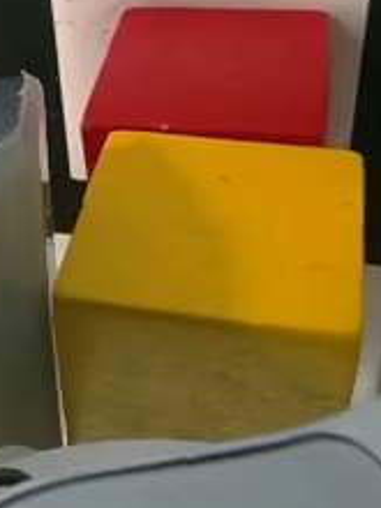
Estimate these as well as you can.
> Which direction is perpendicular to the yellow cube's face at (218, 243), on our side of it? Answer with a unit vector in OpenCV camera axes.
x=0.00, y=-0.67, z=-0.74
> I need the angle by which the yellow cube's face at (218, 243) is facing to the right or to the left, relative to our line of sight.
to the right by 2°
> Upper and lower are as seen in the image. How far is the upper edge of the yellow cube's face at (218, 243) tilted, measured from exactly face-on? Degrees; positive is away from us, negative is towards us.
43
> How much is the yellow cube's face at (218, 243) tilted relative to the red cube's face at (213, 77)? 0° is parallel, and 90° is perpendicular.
4°
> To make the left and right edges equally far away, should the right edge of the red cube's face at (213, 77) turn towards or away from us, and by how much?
0°
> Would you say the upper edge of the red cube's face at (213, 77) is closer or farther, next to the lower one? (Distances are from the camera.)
farther
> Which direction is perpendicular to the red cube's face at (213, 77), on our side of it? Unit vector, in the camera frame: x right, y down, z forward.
x=-0.01, y=-0.72, z=-0.70
